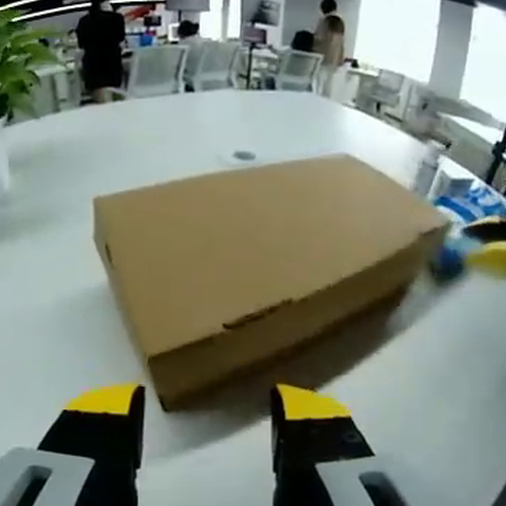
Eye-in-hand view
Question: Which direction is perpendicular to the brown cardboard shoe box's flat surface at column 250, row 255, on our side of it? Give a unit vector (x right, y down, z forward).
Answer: x=0.12, y=-0.76, z=-0.64

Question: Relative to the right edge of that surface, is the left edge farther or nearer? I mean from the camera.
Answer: nearer

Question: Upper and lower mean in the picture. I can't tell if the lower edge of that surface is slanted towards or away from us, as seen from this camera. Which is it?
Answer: towards

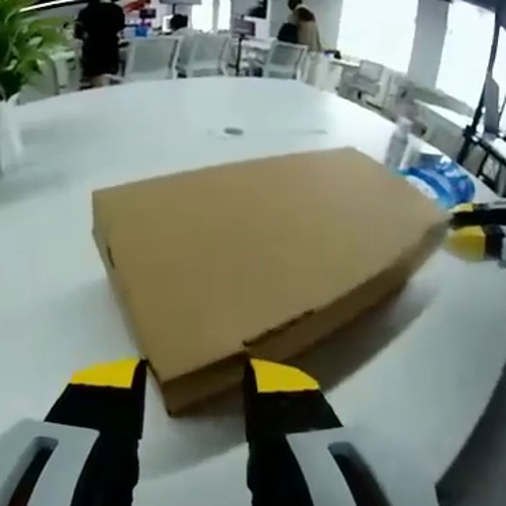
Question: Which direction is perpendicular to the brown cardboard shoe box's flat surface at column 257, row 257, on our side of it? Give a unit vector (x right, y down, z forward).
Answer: x=0.31, y=-0.61, z=-0.73

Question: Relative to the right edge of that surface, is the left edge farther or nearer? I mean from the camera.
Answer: nearer

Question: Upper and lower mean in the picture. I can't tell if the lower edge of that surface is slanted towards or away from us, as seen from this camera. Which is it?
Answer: towards

